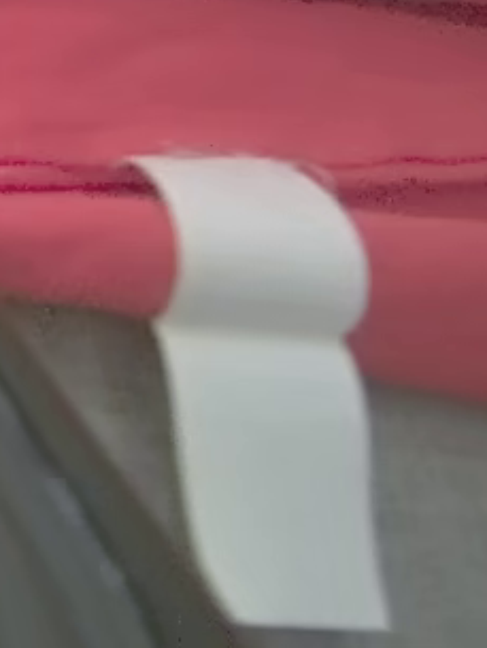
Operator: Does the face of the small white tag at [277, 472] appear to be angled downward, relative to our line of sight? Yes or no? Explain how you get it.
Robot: Normal (right, down, forward): (0.54, -0.22, -0.82)
Result: no
